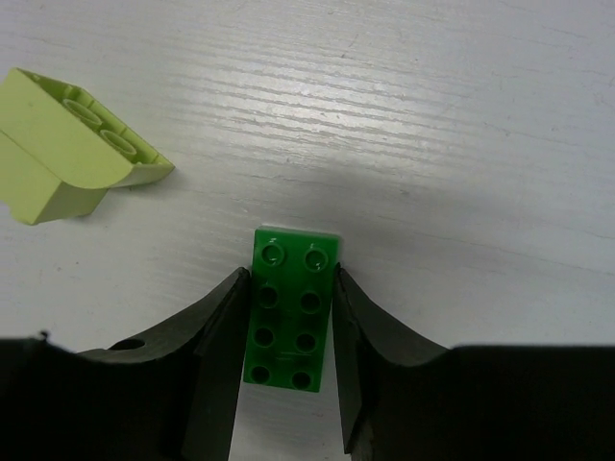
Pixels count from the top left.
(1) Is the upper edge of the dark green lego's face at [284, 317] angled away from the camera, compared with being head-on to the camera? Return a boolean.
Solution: false
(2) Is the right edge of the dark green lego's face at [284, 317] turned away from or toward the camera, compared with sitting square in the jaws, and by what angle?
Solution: 2 deg toward
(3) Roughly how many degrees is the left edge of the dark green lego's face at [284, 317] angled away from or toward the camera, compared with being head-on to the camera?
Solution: 6 deg away
